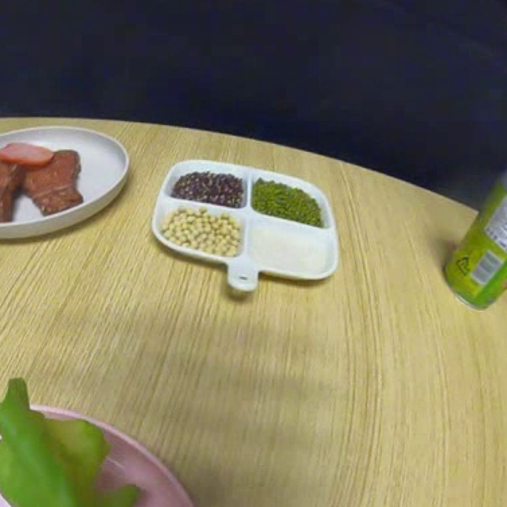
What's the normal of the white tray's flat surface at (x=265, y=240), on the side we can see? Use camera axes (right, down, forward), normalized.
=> (0.17, -0.72, -0.67)
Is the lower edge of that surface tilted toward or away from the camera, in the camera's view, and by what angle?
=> Toward the camera by 49 degrees
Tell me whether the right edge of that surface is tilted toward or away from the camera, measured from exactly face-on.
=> Away from the camera
